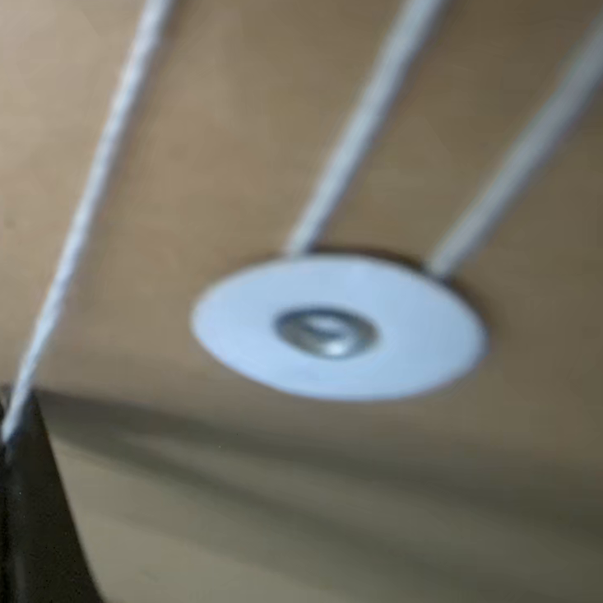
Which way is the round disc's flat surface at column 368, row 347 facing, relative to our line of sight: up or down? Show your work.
Normal (right, down, forward): (0.01, 0.83, -0.56)
Result: down
